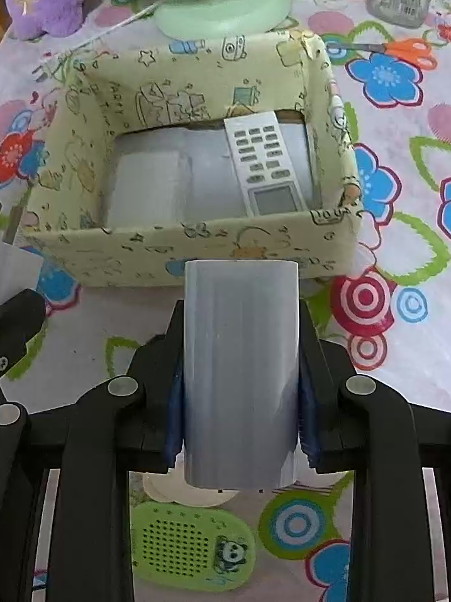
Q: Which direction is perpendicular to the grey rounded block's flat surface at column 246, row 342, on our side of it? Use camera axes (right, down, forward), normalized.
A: x=0.14, y=-0.06, z=-0.99
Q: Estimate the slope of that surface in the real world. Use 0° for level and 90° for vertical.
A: 18 deg.
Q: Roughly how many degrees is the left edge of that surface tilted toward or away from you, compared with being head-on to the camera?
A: 11 deg toward.
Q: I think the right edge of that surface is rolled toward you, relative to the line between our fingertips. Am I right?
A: No.
